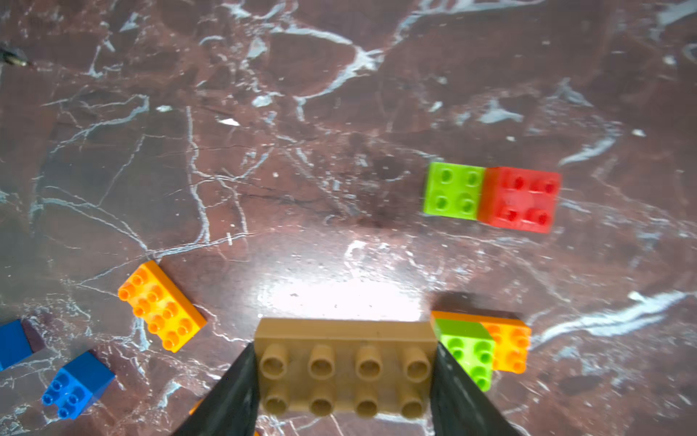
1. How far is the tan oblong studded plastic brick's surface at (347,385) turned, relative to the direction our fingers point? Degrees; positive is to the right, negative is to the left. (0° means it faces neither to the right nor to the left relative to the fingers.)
1
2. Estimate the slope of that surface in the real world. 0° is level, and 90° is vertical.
7 deg
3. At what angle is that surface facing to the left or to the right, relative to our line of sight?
2 deg to the right
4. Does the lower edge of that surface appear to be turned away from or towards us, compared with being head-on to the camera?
Away from us
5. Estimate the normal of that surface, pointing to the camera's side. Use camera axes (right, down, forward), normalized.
(0.03, 0.22, -0.98)
